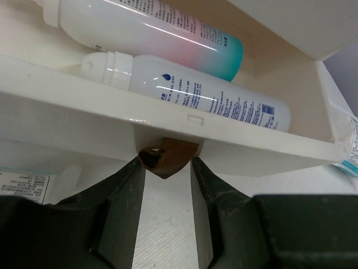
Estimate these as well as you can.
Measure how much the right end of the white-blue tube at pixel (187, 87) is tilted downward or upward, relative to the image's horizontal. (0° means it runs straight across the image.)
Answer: 16° down
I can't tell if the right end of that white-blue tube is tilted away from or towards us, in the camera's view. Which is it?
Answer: away
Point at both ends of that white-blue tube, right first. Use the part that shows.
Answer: (292, 119) and (83, 57)
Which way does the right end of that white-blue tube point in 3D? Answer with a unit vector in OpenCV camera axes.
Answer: [0.93, 0.21, 0.32]
